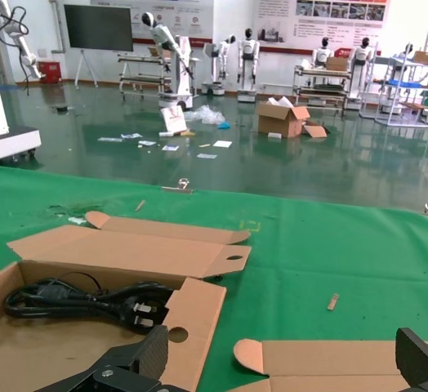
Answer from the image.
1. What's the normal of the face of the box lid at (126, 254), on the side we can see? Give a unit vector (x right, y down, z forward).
[0.09, -0.99, -0.12]
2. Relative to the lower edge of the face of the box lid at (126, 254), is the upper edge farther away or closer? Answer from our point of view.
Farther away.
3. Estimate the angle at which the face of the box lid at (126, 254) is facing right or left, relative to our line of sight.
Right by 5°.
